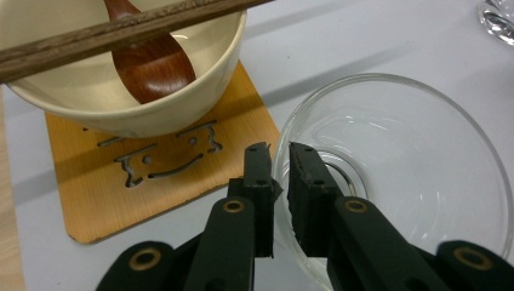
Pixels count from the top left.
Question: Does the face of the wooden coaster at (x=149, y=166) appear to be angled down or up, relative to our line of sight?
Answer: up

